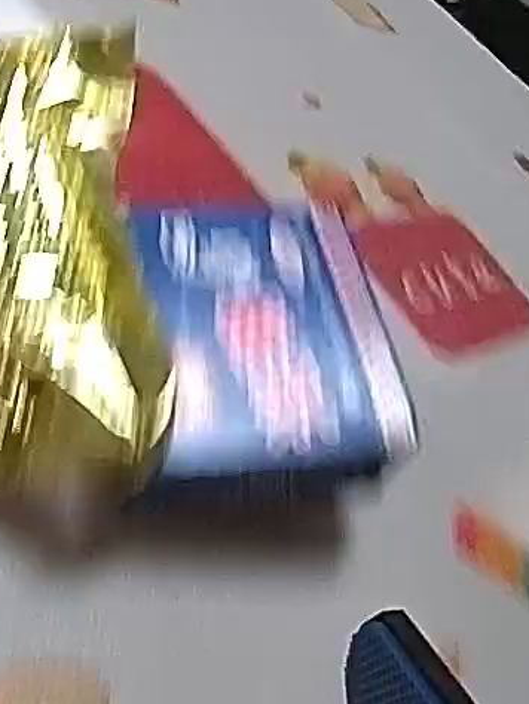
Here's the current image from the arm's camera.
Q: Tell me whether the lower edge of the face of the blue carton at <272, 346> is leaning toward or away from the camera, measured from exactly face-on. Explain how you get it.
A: Normal (right, down, forward): [0.28, -0.52, -0.81]
Result: toward
